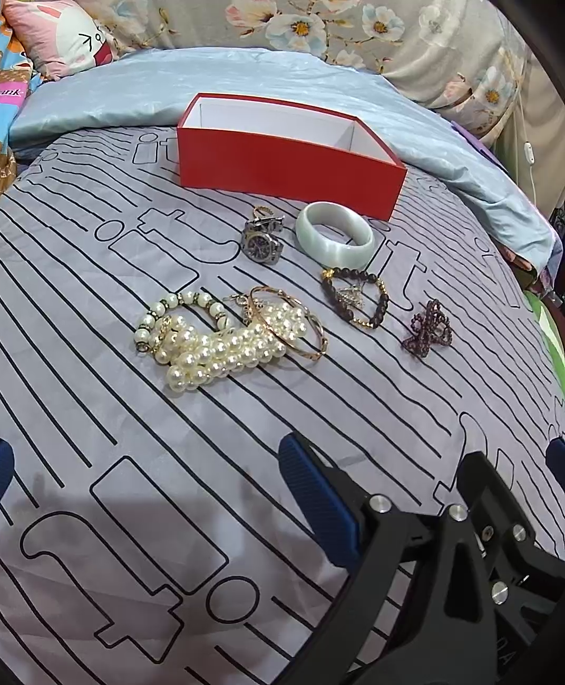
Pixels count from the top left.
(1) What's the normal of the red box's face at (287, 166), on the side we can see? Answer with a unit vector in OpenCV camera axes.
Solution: [-0.02, 0.83, -0.56]
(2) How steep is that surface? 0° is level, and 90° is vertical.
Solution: 89 degrees
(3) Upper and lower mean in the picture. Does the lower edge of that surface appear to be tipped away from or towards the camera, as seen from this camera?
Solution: Away
